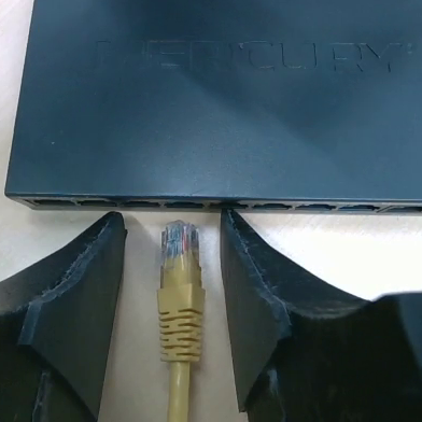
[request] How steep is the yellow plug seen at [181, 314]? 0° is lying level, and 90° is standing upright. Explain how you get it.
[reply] Ends: upper [182, 221]; lower [179, 421]
Axis, lower to upper (right, down, forward): (0.00, -0.98, 0.18)
Up: (0.03, -0.19, -0.98)
Result: 1°.
